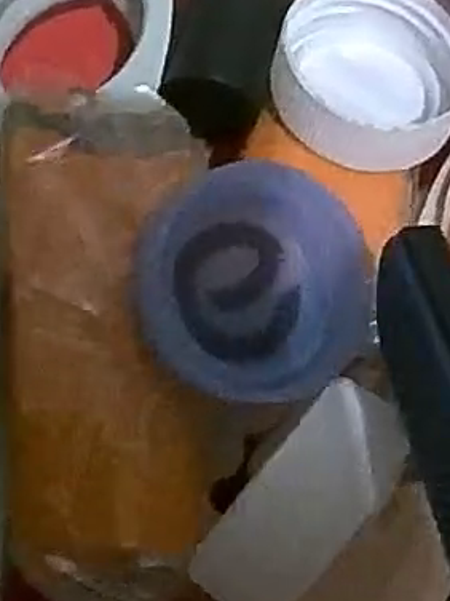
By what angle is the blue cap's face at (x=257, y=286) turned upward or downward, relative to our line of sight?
up by 10°
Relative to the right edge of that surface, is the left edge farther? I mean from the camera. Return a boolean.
false
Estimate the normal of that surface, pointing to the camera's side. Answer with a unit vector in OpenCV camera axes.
[0.12, -0.16, -0.98]
